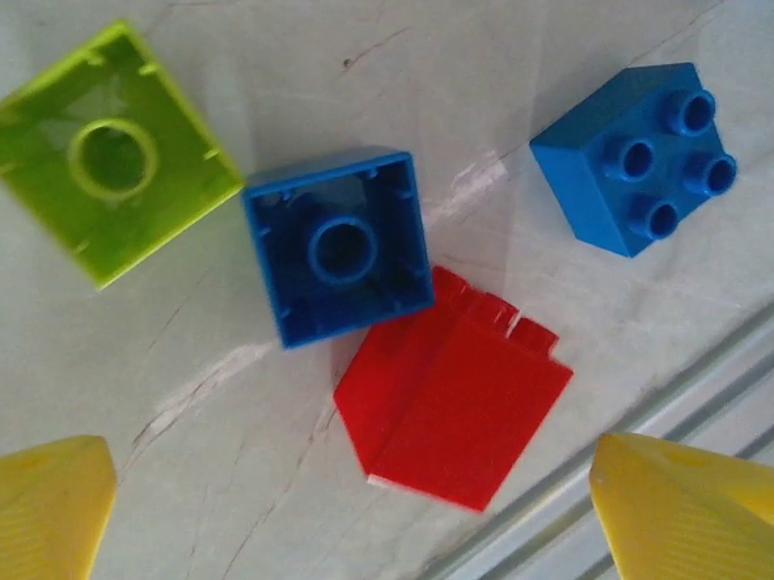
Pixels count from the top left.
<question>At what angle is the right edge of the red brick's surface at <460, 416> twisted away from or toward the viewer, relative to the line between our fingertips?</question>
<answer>11° away.</answer>
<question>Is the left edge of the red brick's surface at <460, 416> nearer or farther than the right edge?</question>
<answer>Nearer.</answer>
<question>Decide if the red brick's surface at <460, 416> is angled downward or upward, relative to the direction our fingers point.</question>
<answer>Up.</answer>
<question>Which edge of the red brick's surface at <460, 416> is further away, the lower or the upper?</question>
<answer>Lower.</answer>
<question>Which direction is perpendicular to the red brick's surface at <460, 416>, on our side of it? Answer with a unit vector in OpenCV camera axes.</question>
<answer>x=0.27, y=0.30, z=-0.91</answer>
